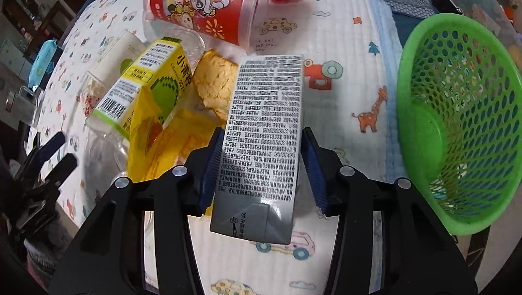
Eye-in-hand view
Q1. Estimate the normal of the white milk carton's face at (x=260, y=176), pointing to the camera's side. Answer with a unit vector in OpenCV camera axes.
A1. x=-0.21, y=-0.26, z=-0.94

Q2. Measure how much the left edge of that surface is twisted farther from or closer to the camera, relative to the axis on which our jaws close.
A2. farther from the camera by 12°

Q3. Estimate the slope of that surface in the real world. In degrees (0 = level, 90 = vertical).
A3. 5°

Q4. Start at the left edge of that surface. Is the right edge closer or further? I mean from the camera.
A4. closer

